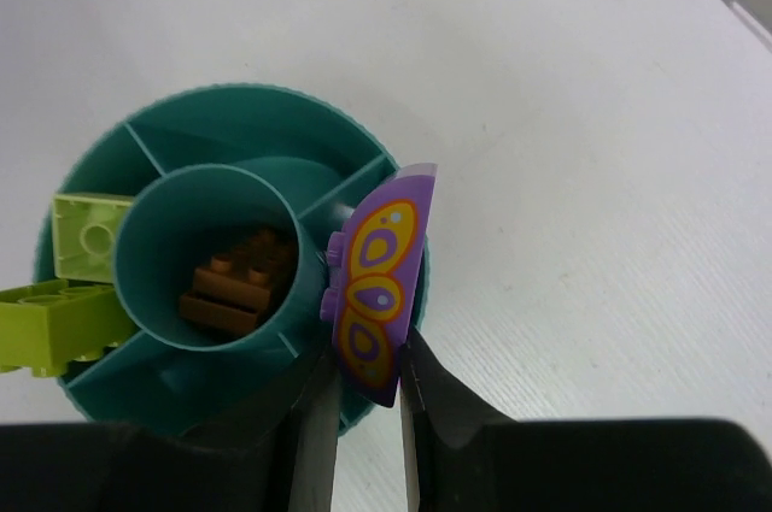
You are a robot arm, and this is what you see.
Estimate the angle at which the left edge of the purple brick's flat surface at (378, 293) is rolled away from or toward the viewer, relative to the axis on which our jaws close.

10 degrees away.

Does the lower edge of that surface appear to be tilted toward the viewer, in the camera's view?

No.

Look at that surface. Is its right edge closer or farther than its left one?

Closer.

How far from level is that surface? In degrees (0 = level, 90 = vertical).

24 degrees.

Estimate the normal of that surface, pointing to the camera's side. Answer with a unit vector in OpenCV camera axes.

x=-0.18, y=0.19, z=-0.96

